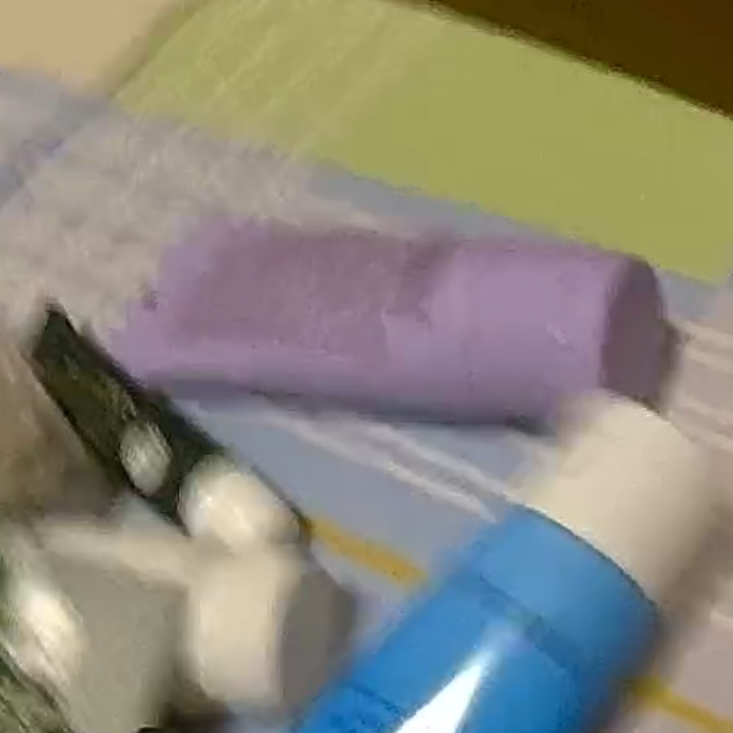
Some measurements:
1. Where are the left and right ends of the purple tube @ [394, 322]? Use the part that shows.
[113, 309] and [674, 340]
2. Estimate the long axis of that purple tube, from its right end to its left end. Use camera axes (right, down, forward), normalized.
[-0.79, -0.07, 0.61]
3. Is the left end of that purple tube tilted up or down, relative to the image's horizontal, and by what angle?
3 deg up
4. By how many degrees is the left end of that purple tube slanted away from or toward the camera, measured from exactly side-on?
39 deg away from the camera
